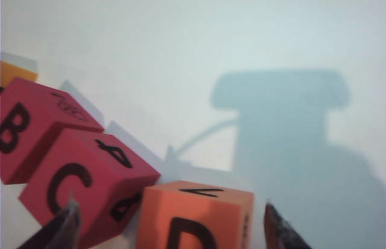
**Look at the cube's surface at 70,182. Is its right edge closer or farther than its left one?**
Closer

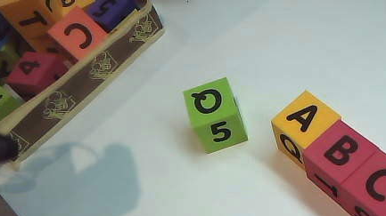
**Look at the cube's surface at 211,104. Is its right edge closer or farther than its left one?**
Closer

